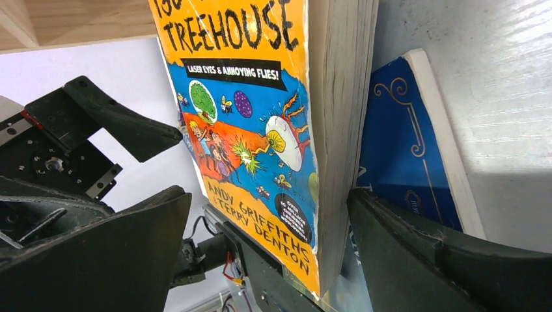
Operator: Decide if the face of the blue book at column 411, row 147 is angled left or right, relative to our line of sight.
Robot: Left.
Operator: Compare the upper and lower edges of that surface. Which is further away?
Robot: Lower.
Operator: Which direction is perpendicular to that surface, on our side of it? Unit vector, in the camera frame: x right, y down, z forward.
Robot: [-0.85, 0.25, -0.46]
